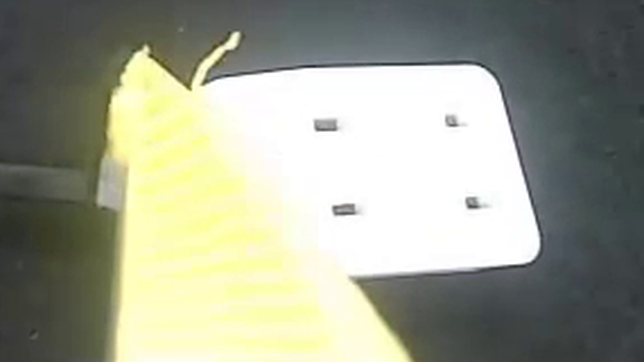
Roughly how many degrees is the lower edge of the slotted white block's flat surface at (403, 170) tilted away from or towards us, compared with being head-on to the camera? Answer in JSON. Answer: {"direction": "towards", "degrees": 13}
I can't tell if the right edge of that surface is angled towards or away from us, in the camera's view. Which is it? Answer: away
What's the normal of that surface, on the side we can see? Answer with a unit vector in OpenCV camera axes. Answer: [0.52, -0.17, -0.84]
